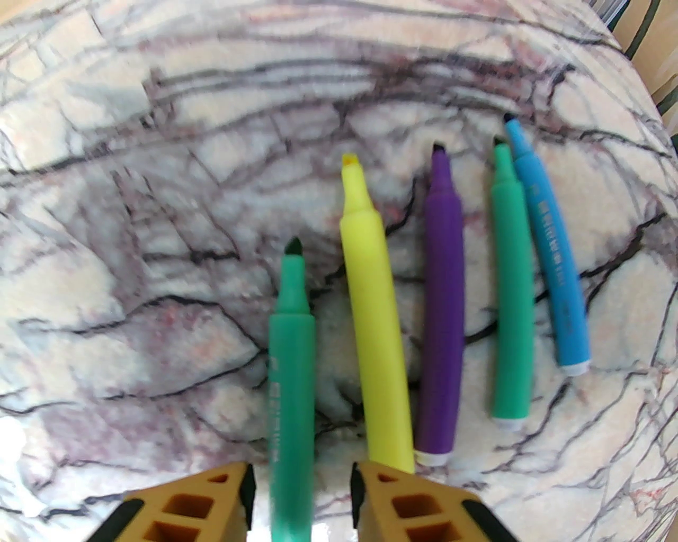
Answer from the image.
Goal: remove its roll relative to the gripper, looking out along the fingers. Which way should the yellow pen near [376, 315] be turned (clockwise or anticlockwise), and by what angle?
Turn it clockwise by 8°.

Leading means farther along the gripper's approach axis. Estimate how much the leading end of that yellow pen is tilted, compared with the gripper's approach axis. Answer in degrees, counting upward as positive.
51

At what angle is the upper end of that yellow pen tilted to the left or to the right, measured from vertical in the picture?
Left by 8°.

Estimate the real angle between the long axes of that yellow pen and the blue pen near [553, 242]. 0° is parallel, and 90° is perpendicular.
3°.

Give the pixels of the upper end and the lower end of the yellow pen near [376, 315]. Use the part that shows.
[348, 154] and [392, 475]

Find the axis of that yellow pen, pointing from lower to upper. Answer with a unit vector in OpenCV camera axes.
(-0.14, -0.97, 0.20)

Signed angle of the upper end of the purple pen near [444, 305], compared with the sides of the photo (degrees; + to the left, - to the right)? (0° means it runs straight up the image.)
-1

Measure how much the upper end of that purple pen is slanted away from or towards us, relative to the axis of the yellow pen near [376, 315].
Away by 5°.

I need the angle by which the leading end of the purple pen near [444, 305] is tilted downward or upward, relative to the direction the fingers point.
Up by 51°.

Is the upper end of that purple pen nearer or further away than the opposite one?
Further away.

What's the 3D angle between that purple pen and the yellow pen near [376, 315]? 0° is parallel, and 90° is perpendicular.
11°.

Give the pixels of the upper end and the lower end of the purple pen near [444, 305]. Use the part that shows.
[436, 142] and [430, 466]

